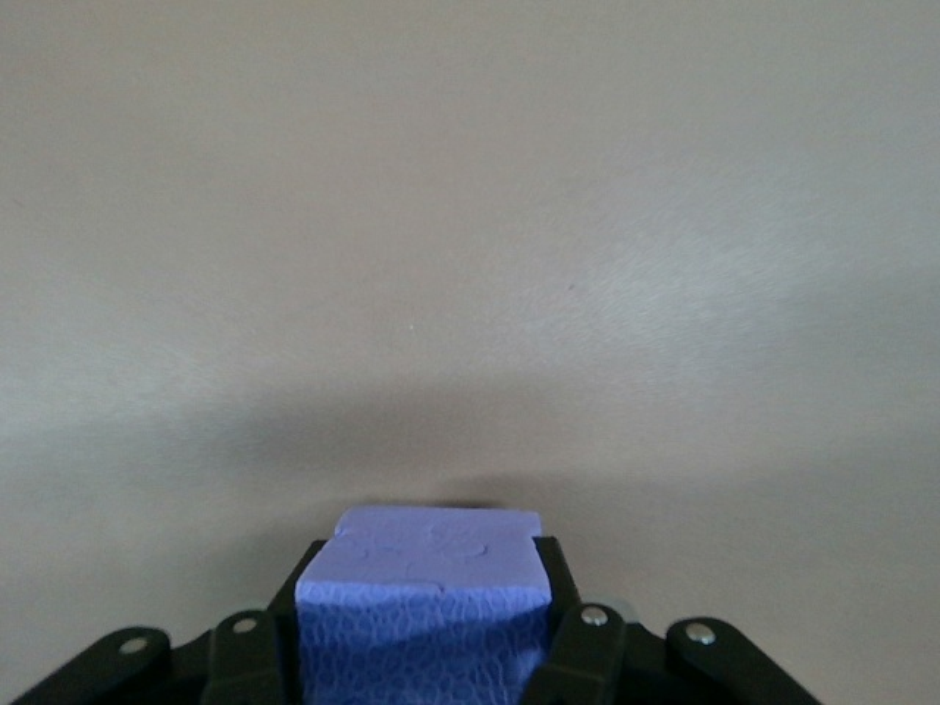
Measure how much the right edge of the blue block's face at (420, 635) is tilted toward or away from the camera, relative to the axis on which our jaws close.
0 degrees.
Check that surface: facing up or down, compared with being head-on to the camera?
Down.
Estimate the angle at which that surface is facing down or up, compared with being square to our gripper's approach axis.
Down by 2 degrees.
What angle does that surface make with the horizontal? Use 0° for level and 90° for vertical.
9 degrees.
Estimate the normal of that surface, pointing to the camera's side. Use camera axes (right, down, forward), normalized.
(0.01, 0.14, -0.99)
